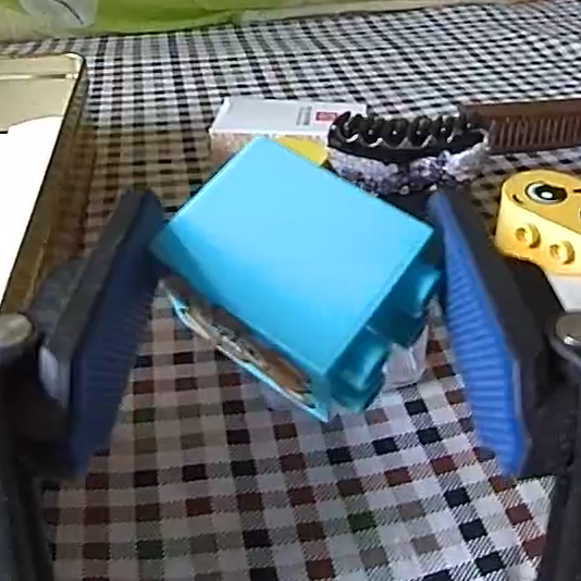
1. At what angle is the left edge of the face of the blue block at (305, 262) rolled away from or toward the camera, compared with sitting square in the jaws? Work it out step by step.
Normal (right, down, forward): x=-0.08, y=-0.45, z=-0.89
Line between the fingertips: x=1.00, y=0.00, z=0.01
Result: Away by 5°
